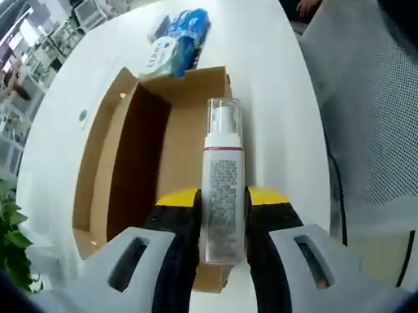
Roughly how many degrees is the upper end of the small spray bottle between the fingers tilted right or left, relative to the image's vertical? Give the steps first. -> Ends: upper (223, 98); lower (220, 264)
Result: Right by 1 degree
